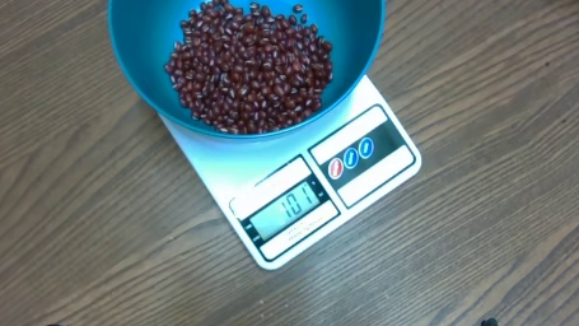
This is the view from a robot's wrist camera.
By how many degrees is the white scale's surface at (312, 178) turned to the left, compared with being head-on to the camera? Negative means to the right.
-7
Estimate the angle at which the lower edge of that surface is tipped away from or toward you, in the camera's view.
6° toward me
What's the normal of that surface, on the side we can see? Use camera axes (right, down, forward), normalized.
x=0.07, y=-0.13, z=-0.99
